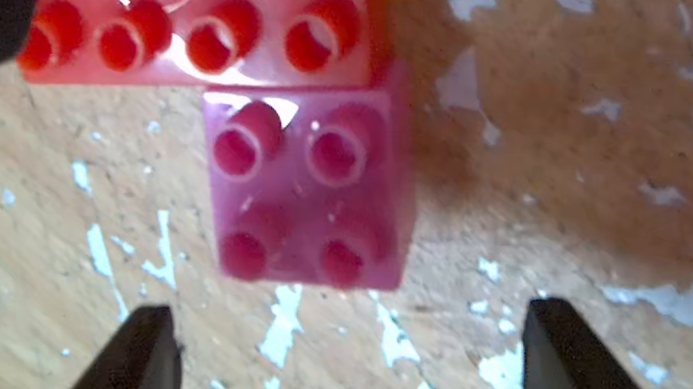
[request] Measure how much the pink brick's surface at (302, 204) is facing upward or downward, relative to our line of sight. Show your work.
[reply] Normal (right, down, forward): x=-0.23, y=0.41, z=-0.88
Result: 26 deg downward
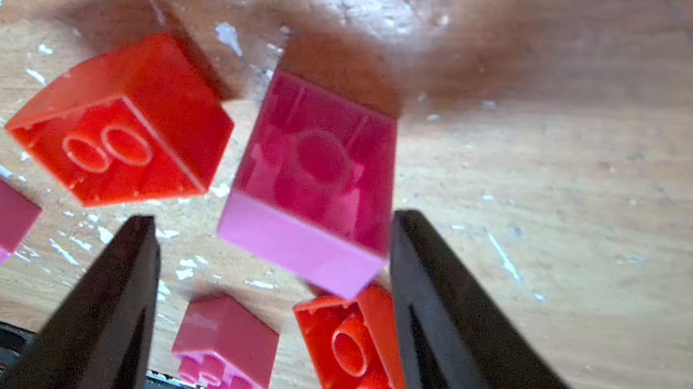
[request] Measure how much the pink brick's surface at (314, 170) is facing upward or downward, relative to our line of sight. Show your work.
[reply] Normal (right, down, forward): x=0.32, y=-0.47, z=-0.82
Result: 31 deg upward
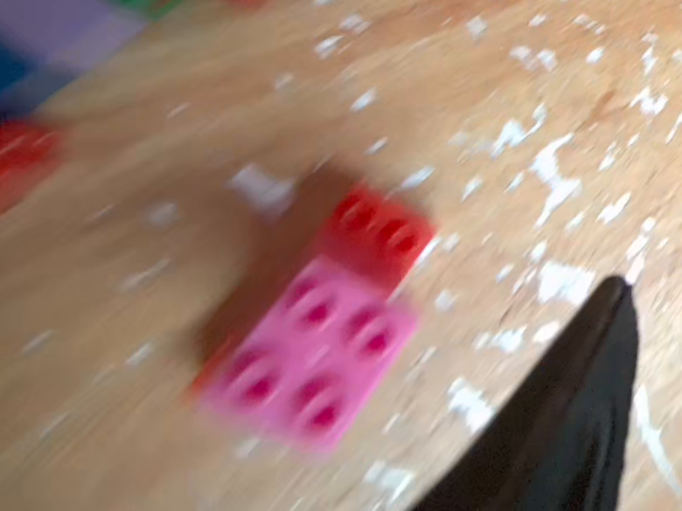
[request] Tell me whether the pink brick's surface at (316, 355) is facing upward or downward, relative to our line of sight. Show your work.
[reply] Normal (right, down, forward): x=-0.02, y=0.20, z=-0.98
Result: downward
